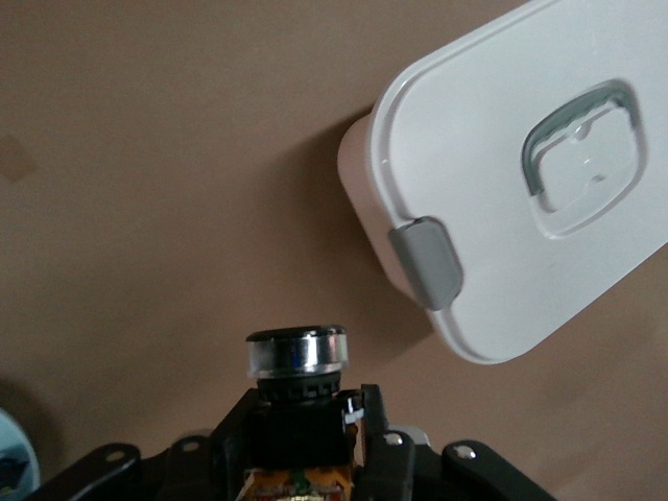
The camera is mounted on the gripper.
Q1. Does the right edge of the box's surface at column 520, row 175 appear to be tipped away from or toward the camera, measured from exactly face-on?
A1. away from the camera

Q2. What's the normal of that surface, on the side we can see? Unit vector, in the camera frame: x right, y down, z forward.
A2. x=0.36, y=0.14, z=-0.92

